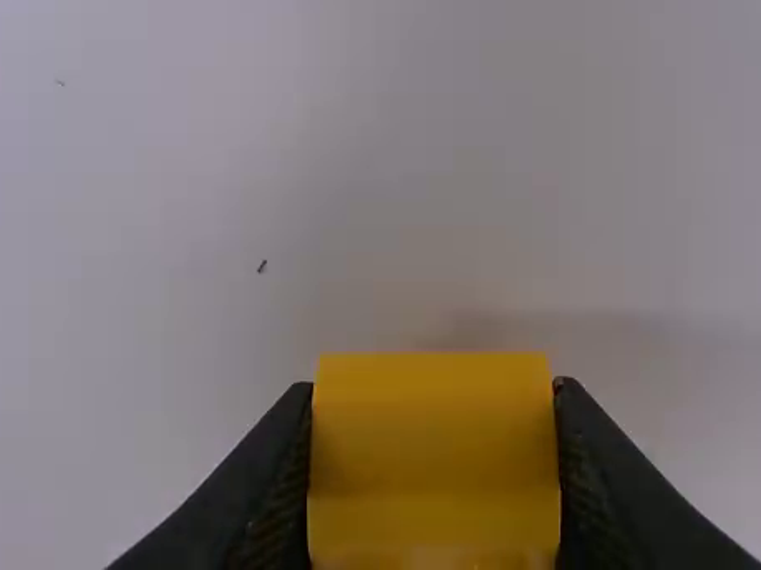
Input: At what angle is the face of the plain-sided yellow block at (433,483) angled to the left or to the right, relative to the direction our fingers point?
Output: to the right by 3 degrees
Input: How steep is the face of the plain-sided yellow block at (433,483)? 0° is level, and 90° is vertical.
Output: 30 degrees
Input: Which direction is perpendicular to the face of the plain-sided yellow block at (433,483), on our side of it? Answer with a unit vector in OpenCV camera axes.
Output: x=-0.05, y=-0.09, z=-0.99
